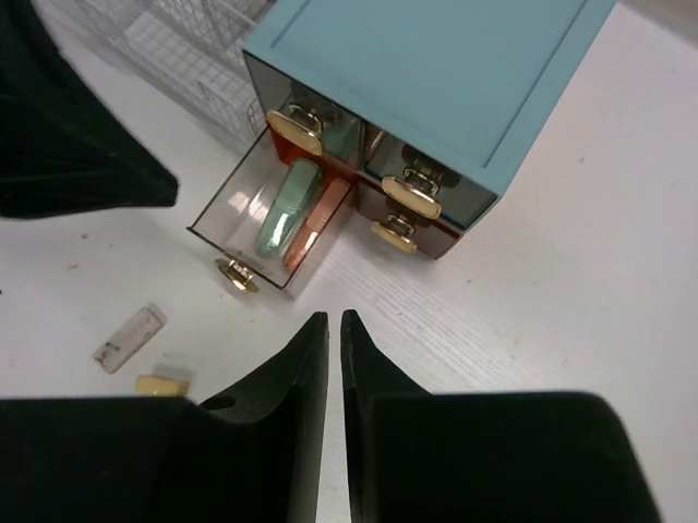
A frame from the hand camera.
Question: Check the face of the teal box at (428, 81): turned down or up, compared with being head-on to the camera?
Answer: up

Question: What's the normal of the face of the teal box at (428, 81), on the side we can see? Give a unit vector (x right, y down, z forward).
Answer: [0.01, -0.23, -0.97]

